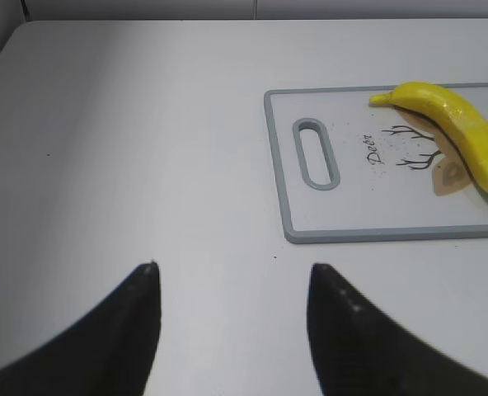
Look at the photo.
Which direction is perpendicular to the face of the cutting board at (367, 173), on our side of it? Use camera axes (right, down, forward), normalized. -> [0.01, -0.61, -0.80]
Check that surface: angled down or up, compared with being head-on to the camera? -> Up
